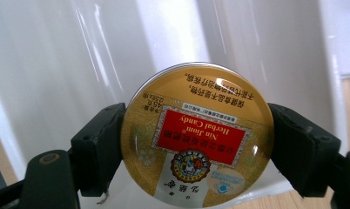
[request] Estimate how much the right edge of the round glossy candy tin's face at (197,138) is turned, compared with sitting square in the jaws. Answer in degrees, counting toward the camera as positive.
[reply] -1
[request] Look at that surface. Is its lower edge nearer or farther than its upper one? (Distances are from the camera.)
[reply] Farther.
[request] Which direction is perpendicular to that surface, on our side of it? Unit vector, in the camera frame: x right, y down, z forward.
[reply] (0.00, 0.21, -0.98)
